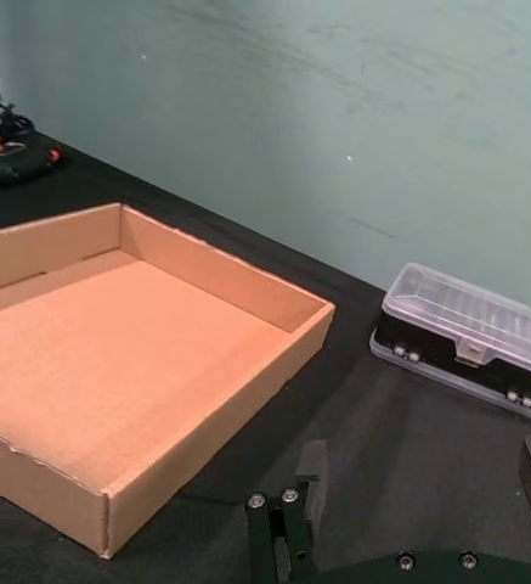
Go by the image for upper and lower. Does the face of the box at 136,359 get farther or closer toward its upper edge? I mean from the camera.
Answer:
Farther
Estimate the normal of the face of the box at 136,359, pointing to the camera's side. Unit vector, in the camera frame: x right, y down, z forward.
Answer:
(0.18, -0.84, -0.52)
